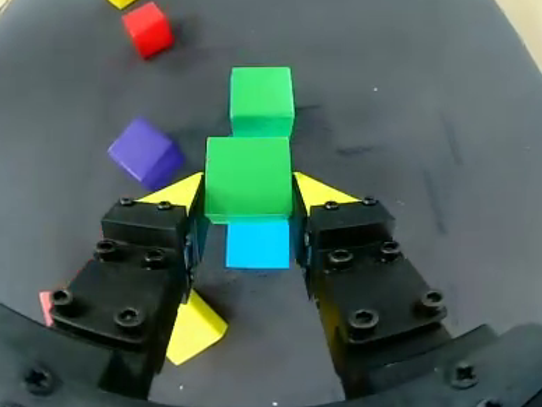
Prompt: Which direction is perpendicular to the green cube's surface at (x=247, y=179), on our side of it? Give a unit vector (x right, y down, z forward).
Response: (0.04, -0.15, -0.99)

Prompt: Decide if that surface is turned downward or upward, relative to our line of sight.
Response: up

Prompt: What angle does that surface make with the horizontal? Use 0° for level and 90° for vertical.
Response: 4°

